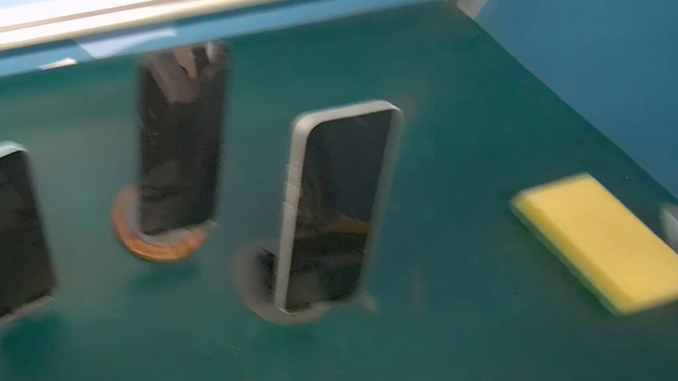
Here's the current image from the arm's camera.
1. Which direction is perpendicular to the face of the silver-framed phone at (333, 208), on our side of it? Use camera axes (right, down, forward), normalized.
x=0.62, y=0.38, z=-0.69
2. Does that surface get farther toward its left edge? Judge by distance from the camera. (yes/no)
No
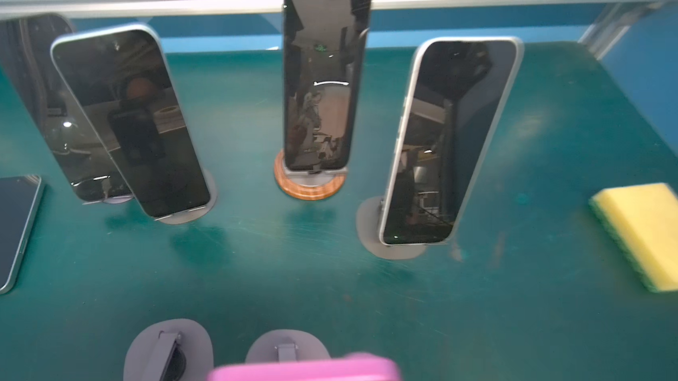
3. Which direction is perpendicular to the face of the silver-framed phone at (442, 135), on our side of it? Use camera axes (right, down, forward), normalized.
x=0.23, y=0.38, z=-0.90
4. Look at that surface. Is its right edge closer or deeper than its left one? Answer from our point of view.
Deeper
